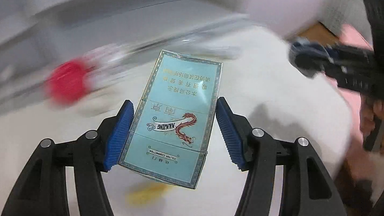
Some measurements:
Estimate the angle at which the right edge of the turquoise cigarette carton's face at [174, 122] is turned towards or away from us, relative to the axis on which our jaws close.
3° towards

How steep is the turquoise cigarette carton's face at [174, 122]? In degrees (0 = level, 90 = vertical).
8°

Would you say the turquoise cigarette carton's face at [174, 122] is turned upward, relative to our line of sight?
yes

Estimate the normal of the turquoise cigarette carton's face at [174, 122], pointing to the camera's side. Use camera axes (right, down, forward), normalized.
(0.06, -0.39, -0.92)

